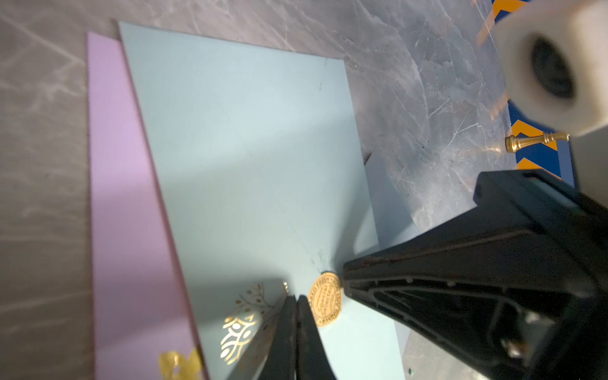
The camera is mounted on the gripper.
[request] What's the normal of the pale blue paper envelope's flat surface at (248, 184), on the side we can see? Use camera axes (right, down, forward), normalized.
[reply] x=0.61, y=-0.04, z=-0.79
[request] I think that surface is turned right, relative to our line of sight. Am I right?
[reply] yes
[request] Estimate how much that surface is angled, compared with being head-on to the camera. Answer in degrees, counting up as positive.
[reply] 4
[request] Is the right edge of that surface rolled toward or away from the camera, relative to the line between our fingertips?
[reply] away from the camera
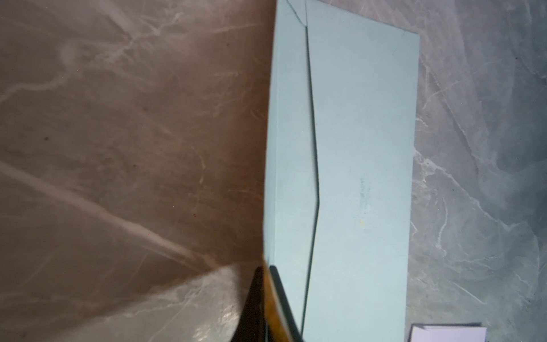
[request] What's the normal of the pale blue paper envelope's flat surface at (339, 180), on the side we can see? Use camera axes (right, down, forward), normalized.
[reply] x=0.36, y=0.07, z=-0.93
